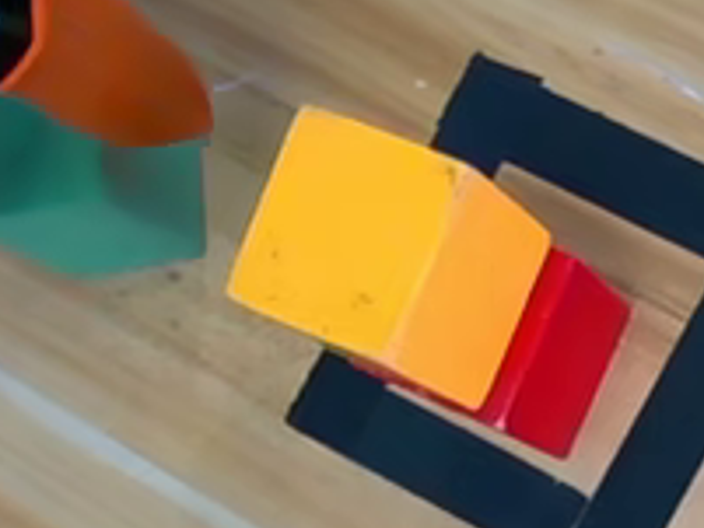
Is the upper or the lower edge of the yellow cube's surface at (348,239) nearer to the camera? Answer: lower
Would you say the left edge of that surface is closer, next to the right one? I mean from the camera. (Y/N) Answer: N
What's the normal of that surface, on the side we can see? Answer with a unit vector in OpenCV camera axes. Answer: [-0.49, -0.28, -0.83]
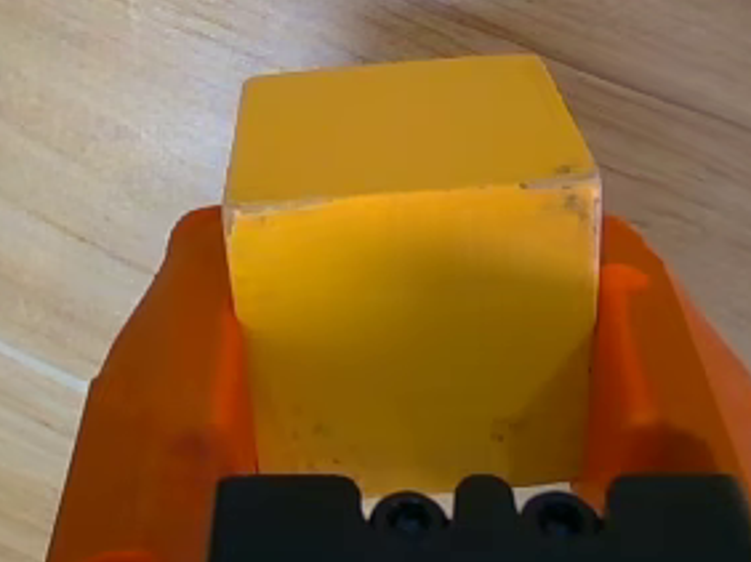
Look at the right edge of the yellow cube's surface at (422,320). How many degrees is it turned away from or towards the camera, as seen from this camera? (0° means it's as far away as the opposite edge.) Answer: away by 5 degrees
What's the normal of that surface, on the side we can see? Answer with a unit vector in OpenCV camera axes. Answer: [0.04, 0.52, -0.86]
